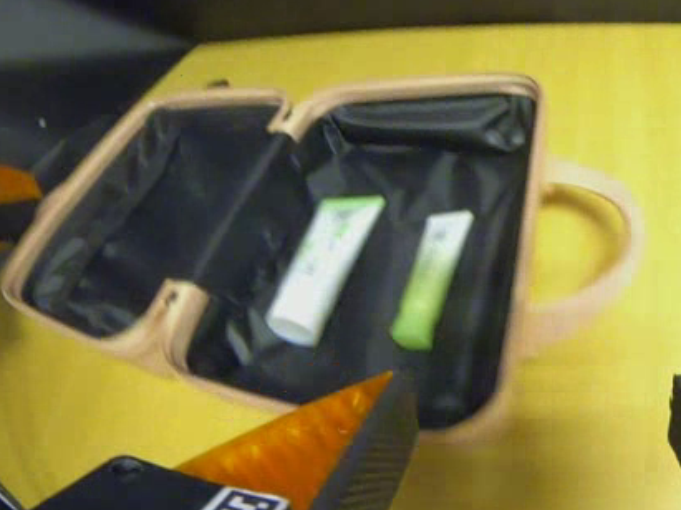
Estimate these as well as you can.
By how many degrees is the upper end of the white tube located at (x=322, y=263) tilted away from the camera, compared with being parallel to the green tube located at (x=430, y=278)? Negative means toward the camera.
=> 5
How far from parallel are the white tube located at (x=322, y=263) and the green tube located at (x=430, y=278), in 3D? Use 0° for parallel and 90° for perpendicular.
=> 5 degrees
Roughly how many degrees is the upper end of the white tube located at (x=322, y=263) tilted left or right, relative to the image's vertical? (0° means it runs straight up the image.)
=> 28 degrees right
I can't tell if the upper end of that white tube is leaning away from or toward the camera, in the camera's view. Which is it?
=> away
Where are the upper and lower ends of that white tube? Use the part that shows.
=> (x=363, y=189) and (x=284, y=338)
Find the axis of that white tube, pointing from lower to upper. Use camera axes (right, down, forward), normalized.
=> [0.37, -0.77, 0.53]
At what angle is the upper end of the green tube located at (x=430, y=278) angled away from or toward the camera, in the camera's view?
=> 29 degrees away
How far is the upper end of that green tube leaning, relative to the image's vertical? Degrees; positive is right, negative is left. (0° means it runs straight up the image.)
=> 19
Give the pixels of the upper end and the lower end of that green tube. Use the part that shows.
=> (x=455, y=208) and (x=406, y=349)
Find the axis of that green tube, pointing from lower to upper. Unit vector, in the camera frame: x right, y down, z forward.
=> [0.37, -0.81, 0.45]
